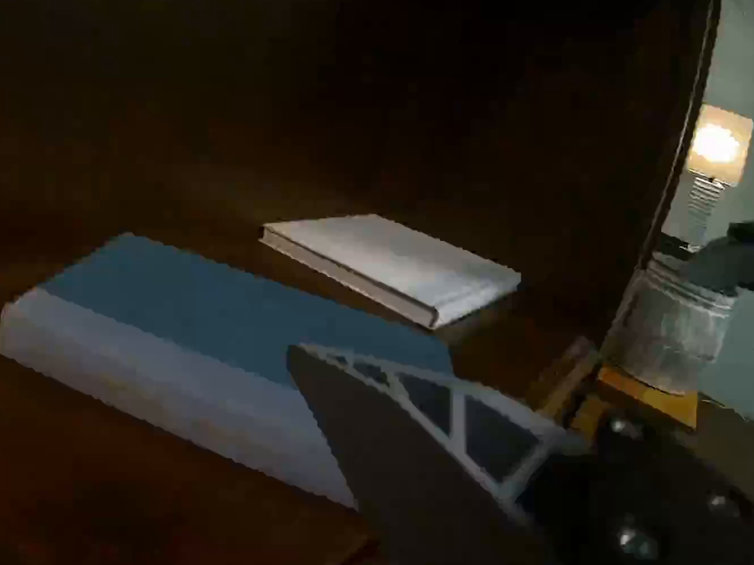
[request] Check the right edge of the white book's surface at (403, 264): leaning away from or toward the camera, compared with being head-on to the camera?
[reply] Away.
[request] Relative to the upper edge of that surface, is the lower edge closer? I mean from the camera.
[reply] Yes.
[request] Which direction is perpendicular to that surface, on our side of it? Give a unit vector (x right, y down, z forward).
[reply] [0.31, -0.90, -0.31]
